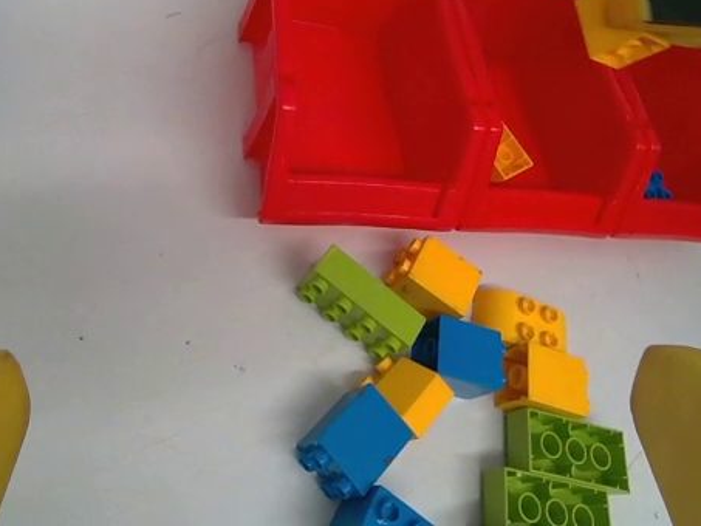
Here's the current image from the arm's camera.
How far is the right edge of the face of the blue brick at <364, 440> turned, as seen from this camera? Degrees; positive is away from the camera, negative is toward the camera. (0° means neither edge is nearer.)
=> 22
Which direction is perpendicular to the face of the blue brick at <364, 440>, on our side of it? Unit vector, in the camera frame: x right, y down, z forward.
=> (0.36, -0.36, -0.86)
